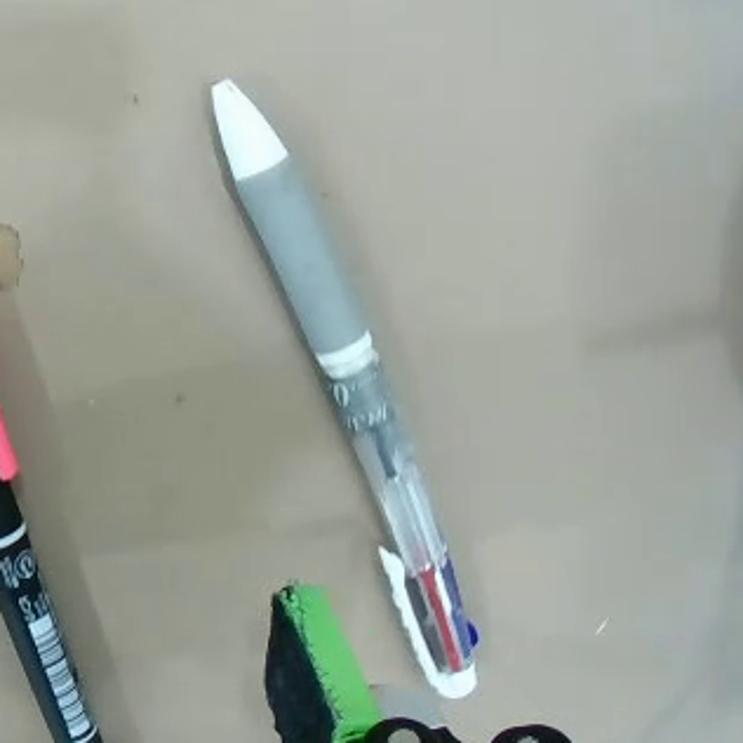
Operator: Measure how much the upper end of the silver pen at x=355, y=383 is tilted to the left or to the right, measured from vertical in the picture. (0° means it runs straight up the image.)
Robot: 22 degrees to the left.
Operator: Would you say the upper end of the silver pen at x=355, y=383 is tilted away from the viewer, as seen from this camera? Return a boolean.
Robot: False
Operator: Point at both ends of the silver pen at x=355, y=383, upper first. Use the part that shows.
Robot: x=219, y=82 and x=461, y=696
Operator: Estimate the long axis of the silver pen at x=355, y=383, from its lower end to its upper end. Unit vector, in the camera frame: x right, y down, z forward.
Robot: (-0.34, -0.85, -0.40)
